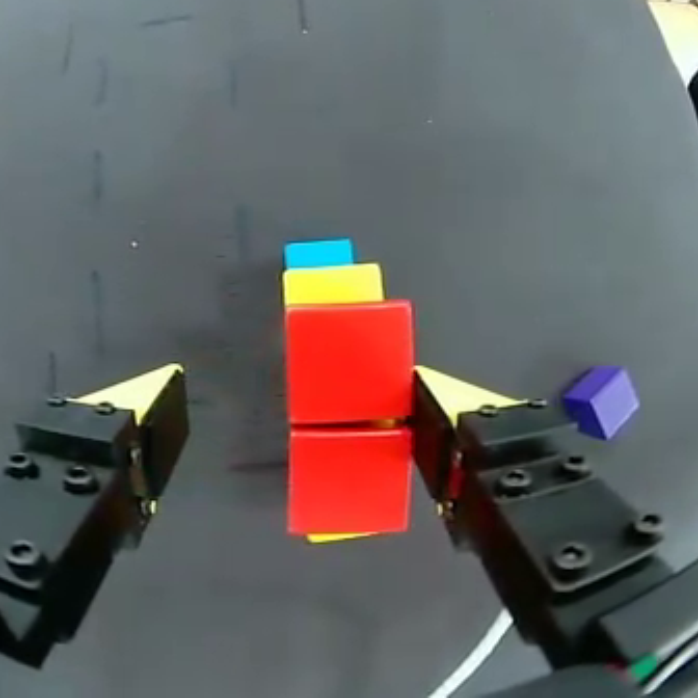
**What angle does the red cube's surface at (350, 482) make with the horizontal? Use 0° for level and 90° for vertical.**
4°

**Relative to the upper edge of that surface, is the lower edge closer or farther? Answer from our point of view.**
farther

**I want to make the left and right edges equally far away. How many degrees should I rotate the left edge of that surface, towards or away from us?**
turn it away from us by 7°

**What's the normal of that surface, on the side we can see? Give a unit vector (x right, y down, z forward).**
(0.12, 0.13, -0.98)

